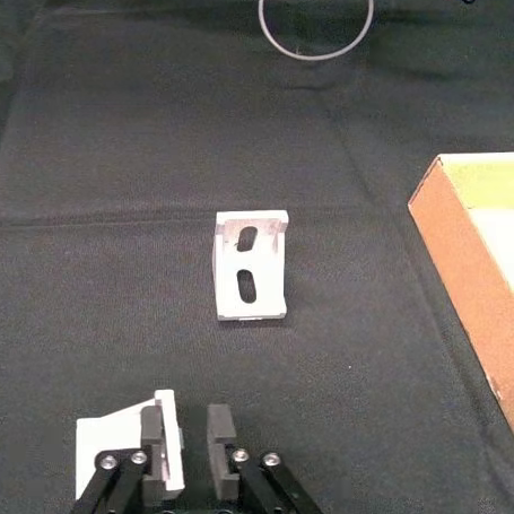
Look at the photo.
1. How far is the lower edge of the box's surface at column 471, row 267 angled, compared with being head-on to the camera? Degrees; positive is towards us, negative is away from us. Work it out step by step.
Normal (right, down, forward): x=-0.97, y=0.02, z=-0.22
Result: -3
